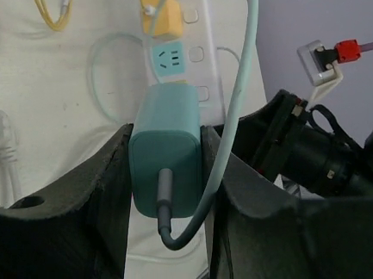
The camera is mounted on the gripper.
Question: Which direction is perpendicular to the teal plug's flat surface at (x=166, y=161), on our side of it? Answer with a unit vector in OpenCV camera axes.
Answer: x=-0.06, y=0.33, z=-0.94

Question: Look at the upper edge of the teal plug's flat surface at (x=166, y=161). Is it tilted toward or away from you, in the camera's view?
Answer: toward

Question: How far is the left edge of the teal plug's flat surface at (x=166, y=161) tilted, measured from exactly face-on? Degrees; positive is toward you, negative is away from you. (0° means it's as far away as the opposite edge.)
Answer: -7

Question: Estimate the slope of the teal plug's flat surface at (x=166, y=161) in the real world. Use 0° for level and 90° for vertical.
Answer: 57°

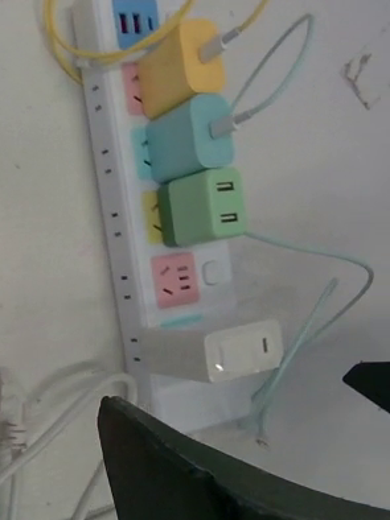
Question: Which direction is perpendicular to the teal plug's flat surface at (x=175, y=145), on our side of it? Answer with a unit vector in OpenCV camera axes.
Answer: x=-0.73, y=0.10, z=-0.68

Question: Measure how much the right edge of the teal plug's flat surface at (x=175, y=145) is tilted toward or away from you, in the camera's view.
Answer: toward by 49°

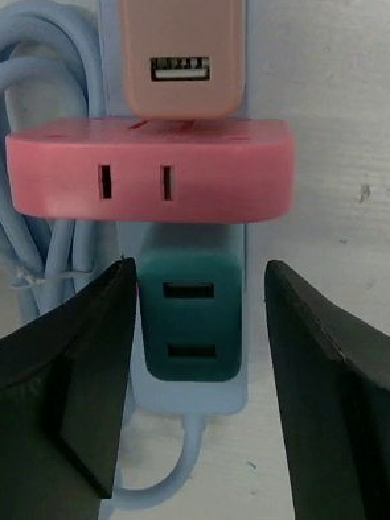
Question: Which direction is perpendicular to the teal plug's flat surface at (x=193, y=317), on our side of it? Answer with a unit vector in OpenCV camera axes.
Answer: x=-0.09, y=0.44, z=-0.89

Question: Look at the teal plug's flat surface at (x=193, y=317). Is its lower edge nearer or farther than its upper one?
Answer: farther

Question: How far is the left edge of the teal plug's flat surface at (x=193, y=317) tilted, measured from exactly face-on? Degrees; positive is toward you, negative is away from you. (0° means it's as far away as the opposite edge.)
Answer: -6

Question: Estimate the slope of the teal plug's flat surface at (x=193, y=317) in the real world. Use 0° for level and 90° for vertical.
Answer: 1°

